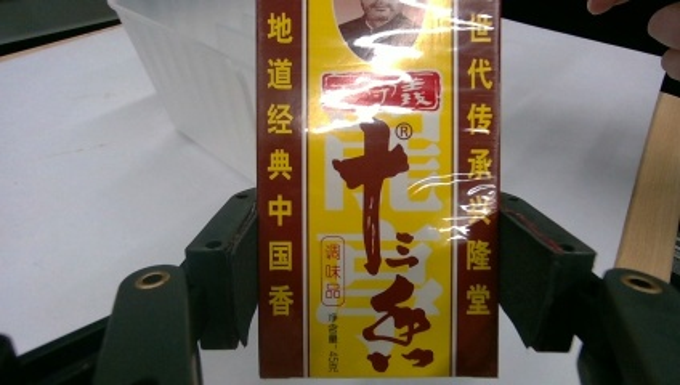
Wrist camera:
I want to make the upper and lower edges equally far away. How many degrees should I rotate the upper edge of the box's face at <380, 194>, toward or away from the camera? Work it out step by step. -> Normal (right, down, forward): x=-0.03, y=0.02, z=-1.00
Result: turn it away from the camera by 2 degrees
